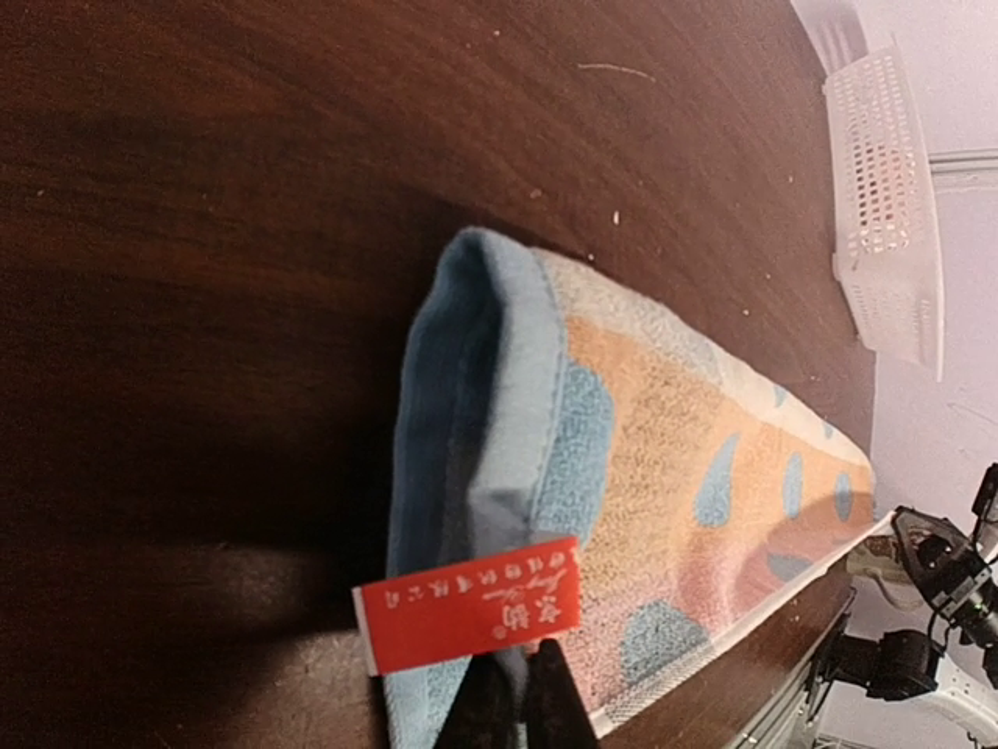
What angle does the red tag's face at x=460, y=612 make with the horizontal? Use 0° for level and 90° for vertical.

34°.

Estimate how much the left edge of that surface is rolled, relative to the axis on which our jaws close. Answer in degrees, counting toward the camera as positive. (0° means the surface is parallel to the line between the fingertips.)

13

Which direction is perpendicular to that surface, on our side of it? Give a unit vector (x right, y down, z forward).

[0.19, -0.21, -0.96]

